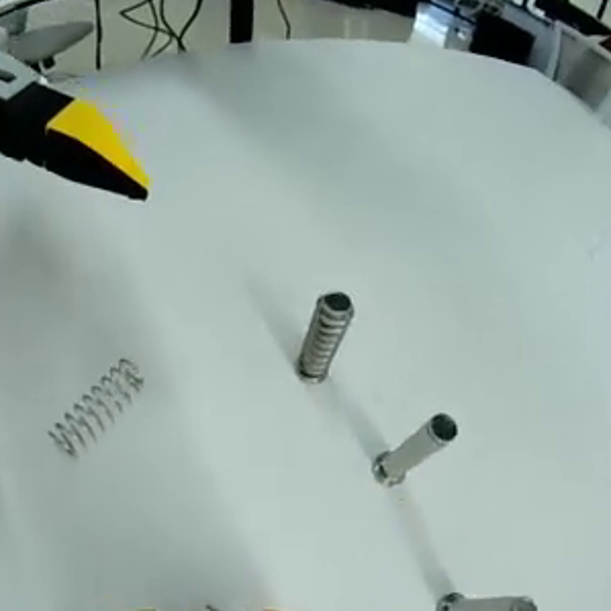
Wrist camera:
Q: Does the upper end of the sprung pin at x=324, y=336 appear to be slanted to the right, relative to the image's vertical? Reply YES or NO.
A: YES
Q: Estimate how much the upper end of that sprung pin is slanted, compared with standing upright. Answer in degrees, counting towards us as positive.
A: -1
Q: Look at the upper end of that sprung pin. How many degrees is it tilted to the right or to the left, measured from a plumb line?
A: 0°
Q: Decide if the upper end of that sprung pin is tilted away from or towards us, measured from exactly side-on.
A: towards
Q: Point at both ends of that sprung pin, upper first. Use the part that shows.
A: x=341, y=291 and x=306, y=380
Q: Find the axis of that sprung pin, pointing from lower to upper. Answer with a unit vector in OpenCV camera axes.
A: [0.19, -0.63, -0.76]
